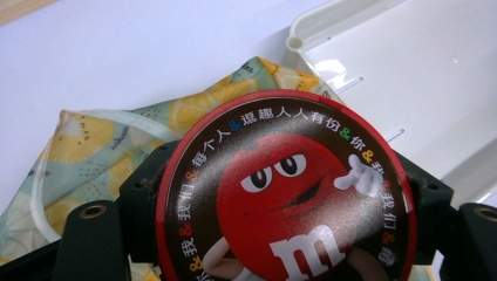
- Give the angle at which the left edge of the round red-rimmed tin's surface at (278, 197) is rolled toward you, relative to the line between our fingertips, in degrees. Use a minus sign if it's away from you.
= 3
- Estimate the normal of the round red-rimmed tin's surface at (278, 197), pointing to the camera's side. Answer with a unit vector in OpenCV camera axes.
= [0.05, -0.17, -0.98]
